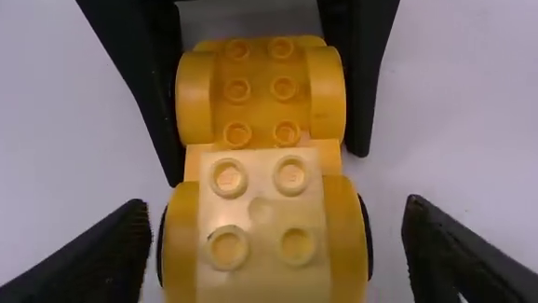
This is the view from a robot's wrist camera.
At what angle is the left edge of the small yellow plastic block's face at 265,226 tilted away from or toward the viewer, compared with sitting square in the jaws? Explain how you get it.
Normal (right, down, forward): [-0.06, -0.18, -0.98]
Line between the fingertips: [1.00, -0.01, -0.02]
Result: 2 deg away from the viewer
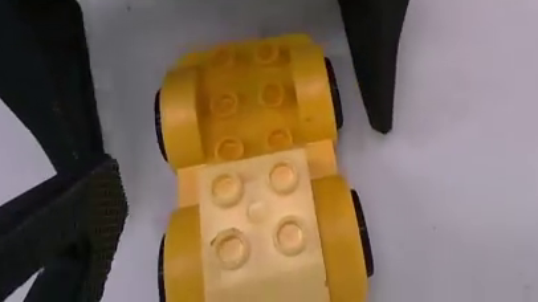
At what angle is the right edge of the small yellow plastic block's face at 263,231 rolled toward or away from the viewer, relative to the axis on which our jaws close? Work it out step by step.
Normal (right, down, forward): [-0.06, -0.25, -0.97]
Line between the fingertips: [0.98, 0.02, -0.19]
Result: 7 deg away from the viewer
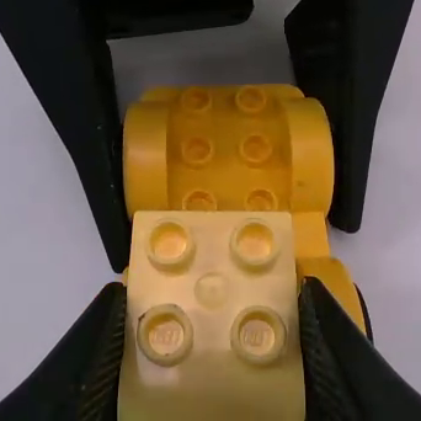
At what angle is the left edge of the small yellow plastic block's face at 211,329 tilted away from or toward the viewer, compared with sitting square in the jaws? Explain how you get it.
Normal (right, down, forward): [-0.02, -0.35, -0.94]
Line between the fingertips: [1.00, -0.01, -0.01]
Result: 1 deg away from the viewer
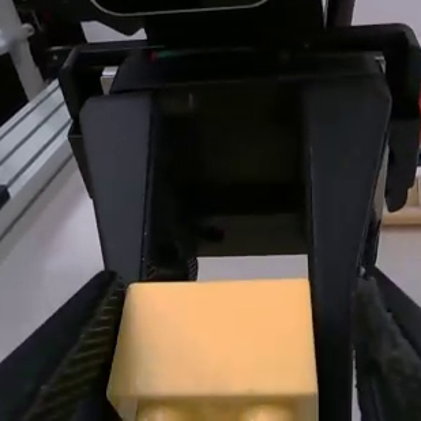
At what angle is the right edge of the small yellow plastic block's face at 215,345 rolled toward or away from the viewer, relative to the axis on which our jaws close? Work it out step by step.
Normal (right, down, forward): [-0.14, -0.51, -0.85]
Line between the fingertips: [1.00, 0.00, -0.05]
Result: 5 deg toward the viewer
